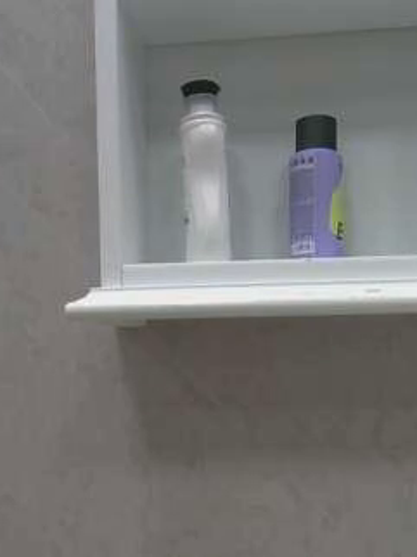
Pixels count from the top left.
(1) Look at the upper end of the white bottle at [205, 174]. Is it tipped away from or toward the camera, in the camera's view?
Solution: Away.
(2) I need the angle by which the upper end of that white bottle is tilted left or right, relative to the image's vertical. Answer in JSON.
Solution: {"direction": "left", "degrees": 3}
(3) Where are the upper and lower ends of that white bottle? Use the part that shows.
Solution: [200, 80] and [210, 261]
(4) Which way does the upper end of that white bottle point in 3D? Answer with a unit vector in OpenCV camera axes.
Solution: [-0.05, -0.99, 0.13]
